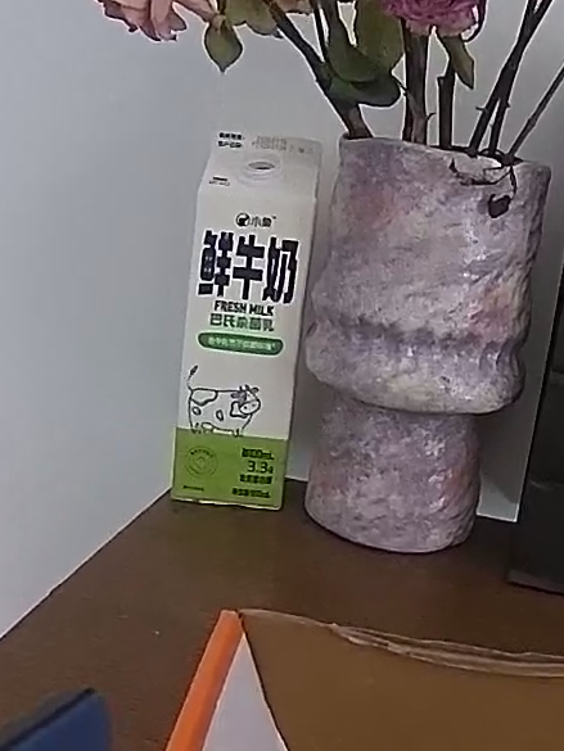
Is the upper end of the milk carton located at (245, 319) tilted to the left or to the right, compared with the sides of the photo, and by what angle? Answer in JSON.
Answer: {"direction": "right", "degrees": 5}
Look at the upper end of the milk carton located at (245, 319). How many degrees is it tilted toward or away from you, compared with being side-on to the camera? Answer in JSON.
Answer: {"direction": "toward", "degrees": 10}
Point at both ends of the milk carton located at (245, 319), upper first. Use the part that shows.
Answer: (264, 134) and (230, 505)
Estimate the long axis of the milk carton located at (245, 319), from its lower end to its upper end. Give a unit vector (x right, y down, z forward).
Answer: x=0.09, y=-0.97, z=-0.22
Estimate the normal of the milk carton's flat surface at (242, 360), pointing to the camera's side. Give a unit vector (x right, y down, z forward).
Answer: x=-0.06, y=0.23, z=-0.97
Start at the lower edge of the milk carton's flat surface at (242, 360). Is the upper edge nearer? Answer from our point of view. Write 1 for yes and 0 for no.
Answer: 1
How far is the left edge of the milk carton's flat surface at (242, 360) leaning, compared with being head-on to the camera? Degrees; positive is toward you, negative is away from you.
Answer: -6
